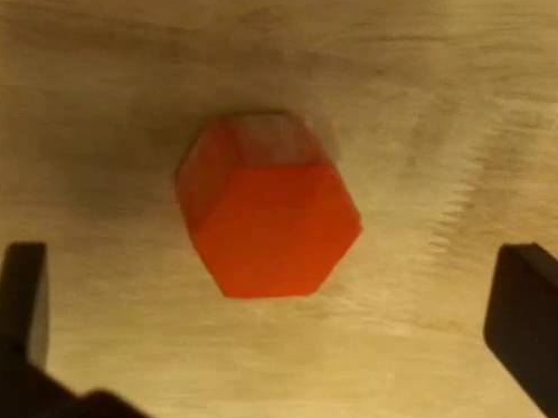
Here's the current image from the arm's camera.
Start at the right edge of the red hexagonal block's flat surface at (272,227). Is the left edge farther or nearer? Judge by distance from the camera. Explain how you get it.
Normal (right, down, forward): [0.24, 0.47, -0.85]
Result: nearer
